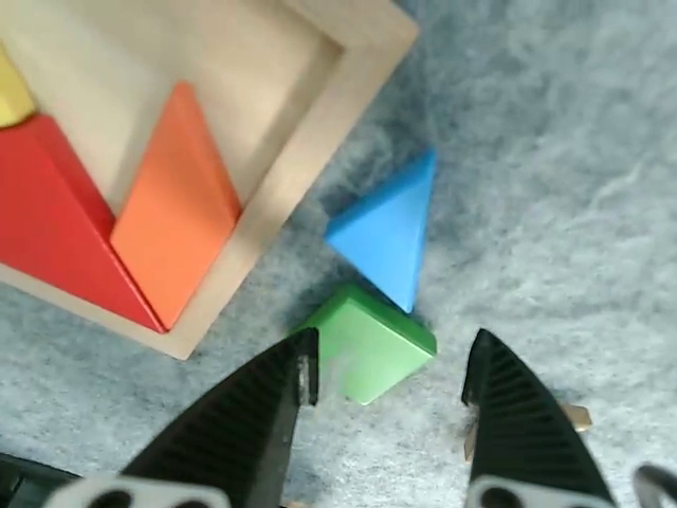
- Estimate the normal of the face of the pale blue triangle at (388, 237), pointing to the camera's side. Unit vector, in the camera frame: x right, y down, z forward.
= x=-0.10, y=0.64, z=-0.76
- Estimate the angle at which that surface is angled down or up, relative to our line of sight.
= 38 deg down
